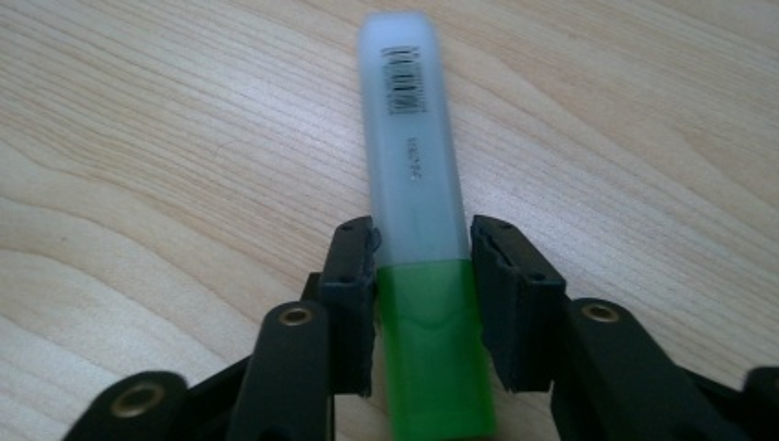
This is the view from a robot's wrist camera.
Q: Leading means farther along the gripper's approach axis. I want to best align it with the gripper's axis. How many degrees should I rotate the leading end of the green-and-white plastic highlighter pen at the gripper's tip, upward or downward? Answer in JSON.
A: {"turn": "down", "degrees": 57}
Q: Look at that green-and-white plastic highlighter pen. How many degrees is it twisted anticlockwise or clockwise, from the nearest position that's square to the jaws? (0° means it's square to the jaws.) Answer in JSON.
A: {"direction": "anticlockwise", "degrees": 7}
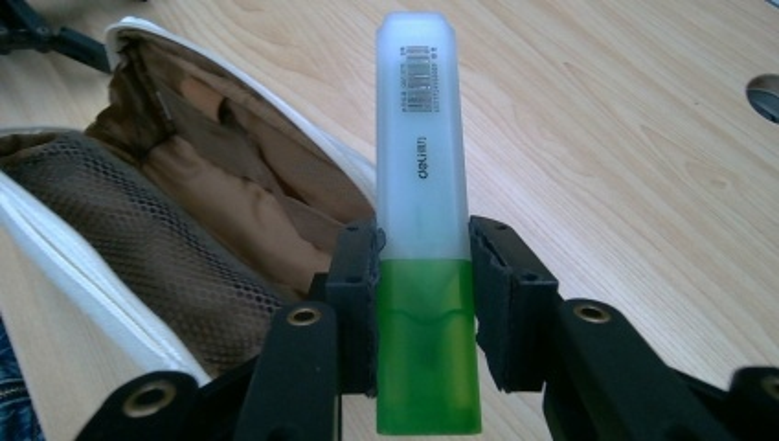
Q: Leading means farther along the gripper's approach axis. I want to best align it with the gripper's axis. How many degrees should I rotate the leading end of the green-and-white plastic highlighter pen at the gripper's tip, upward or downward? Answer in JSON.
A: {"turn": "down", "degrees": 54}
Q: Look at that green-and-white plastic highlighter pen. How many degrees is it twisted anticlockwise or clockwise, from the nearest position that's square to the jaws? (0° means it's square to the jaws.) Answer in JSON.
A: {"direction": "none", "degrees": 0}
